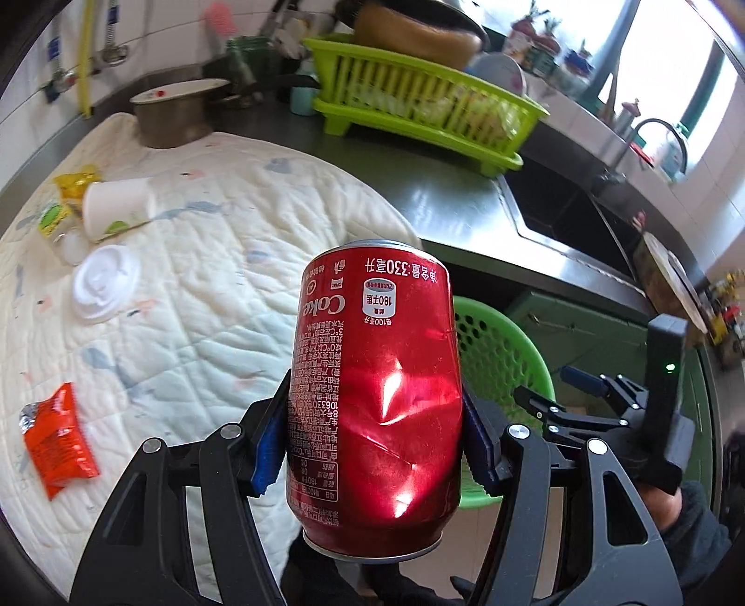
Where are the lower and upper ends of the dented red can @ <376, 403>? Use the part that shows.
<380, 562> and <372, 240>
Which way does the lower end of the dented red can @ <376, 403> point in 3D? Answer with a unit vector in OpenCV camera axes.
(0.02, 0.92, -0.39)
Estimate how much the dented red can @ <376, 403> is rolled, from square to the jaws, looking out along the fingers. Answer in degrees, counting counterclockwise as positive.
2
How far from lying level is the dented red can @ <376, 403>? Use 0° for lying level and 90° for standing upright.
10°.
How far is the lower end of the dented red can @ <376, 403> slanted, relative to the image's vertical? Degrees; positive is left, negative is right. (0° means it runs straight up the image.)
-1
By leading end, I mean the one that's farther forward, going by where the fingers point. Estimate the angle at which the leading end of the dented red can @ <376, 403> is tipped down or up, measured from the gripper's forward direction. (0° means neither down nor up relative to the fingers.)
51° up.
